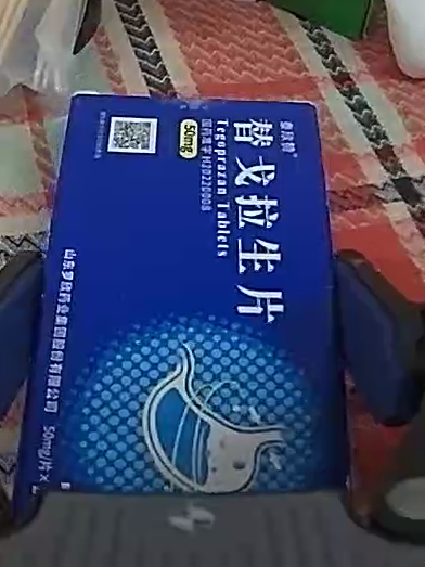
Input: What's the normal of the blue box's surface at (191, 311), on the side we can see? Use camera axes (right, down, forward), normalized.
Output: (0.05, -0.56, -0.83)
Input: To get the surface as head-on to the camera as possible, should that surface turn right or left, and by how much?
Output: turn it 2° left
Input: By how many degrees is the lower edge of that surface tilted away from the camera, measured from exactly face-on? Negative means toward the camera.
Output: -32
